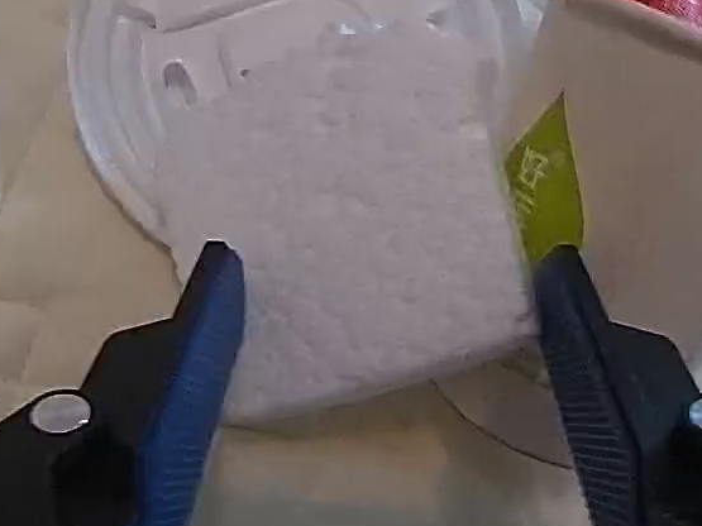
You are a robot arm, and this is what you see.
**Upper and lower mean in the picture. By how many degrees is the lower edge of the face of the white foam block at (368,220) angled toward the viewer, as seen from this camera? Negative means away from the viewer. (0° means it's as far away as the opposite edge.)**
15

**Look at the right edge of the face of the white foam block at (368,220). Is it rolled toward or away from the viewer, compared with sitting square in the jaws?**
toward

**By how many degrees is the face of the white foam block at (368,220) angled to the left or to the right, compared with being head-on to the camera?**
left by 12°

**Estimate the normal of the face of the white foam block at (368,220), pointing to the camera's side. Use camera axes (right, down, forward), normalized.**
x=-0.22, y=-0.20, z=-0.95

